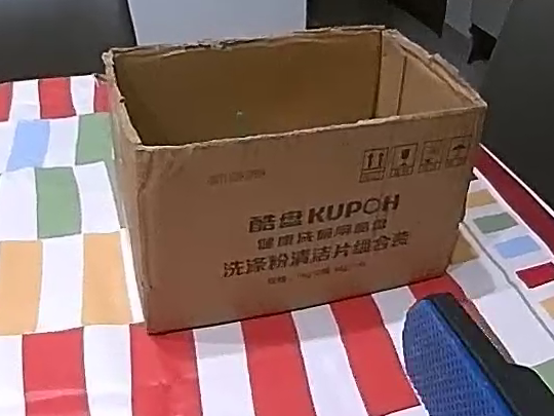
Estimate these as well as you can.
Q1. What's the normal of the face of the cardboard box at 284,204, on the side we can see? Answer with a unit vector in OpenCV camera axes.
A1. [0.30, 0.60, -0.74]

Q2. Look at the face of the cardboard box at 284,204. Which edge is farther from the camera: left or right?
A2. Right

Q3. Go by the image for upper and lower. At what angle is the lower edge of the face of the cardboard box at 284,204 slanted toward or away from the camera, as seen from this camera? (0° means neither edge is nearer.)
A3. Away by 39°

